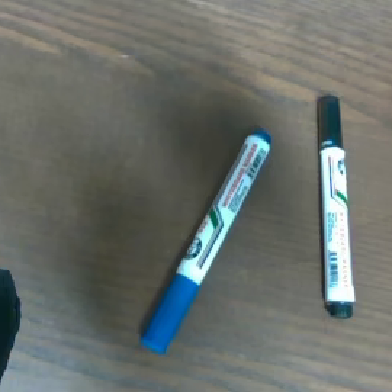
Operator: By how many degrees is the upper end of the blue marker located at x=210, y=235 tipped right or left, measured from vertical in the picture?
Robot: 27 deg right
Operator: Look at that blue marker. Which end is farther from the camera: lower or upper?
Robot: the upper end
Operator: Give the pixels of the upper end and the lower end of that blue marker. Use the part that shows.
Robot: x=264, y=131 and x=151, y=350
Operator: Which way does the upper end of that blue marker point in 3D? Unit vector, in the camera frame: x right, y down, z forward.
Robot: [0.46, -0.84, 0.29]
